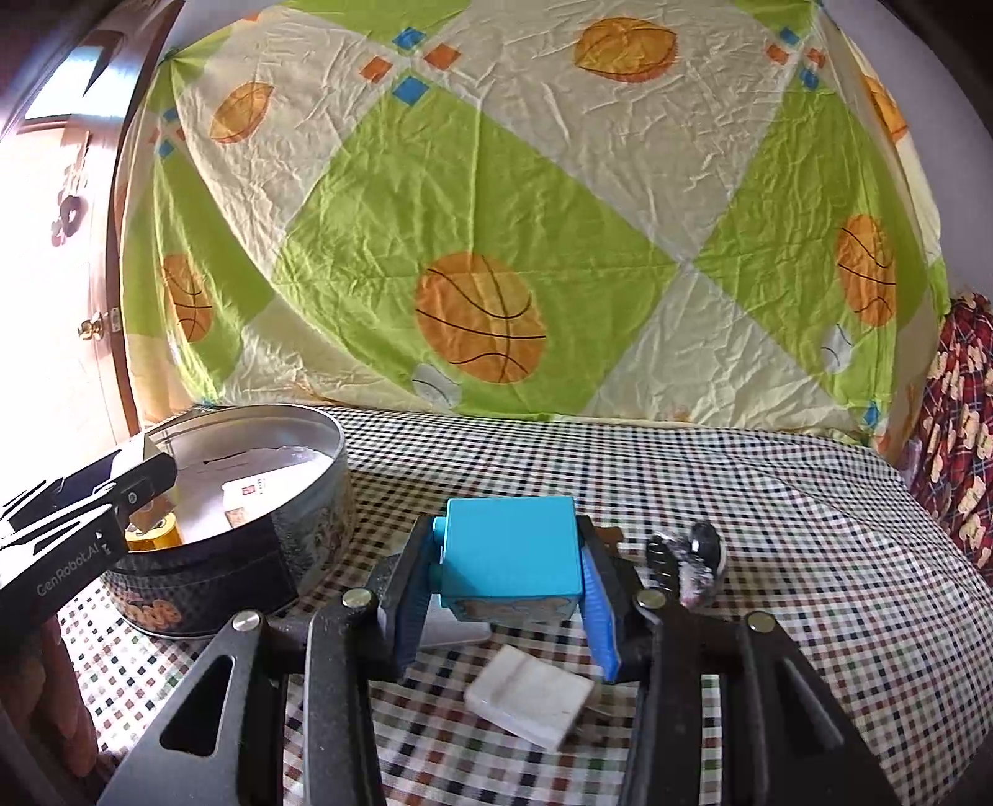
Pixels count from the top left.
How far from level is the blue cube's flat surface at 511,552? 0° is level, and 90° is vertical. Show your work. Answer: Normal (right, down, forward): [-0.09, -0.72, -0.69]
Up: [0.01, -0.95, -0.32]
Result: 26°
